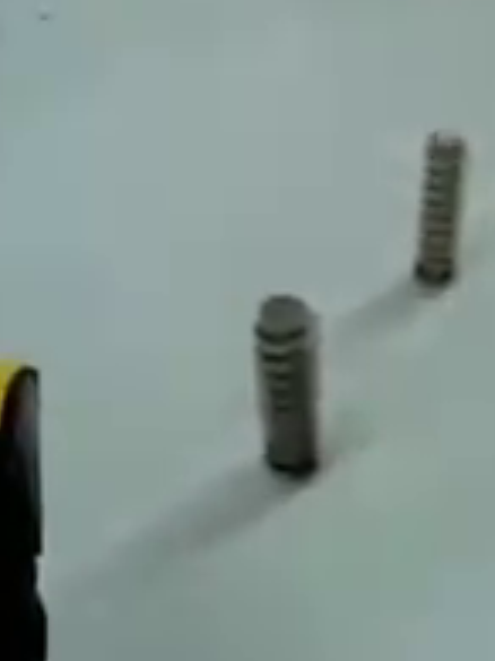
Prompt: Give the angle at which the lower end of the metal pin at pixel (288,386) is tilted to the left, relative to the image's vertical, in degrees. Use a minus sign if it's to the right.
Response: -3

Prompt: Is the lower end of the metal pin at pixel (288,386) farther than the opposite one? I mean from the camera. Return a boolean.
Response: true

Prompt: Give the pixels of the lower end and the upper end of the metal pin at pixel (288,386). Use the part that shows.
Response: (293,476) and (284,296)

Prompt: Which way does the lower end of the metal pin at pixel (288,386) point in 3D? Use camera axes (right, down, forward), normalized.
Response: x=0.04, y=0.81, z=0.58

